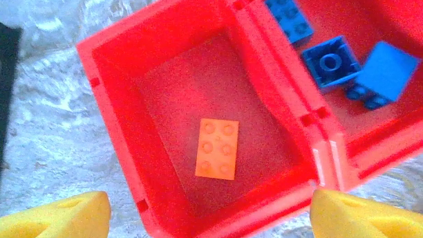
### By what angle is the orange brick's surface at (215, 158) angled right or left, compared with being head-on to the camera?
left by 6 deg

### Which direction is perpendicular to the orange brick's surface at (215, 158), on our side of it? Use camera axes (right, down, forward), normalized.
x=-0.12, y=-0.13, z=-0.98

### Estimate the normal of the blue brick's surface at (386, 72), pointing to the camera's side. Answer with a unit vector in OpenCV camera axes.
x=-0.11, y=-0.14, z=-0.98

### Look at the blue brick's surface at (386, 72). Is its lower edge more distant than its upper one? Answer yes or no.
no

